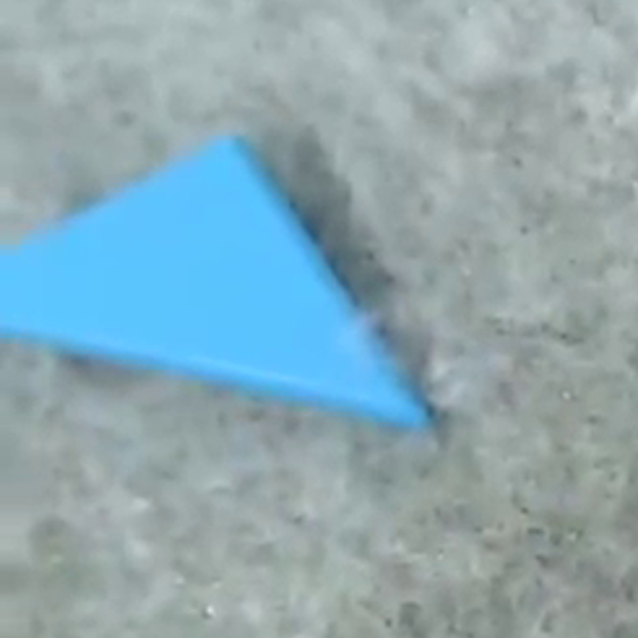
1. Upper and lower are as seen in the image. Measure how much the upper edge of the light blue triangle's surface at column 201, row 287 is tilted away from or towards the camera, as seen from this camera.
13 deg away
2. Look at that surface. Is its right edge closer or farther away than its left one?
closer
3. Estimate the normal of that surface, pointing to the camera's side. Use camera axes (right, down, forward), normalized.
[-0.24, -0.20, -0.95]
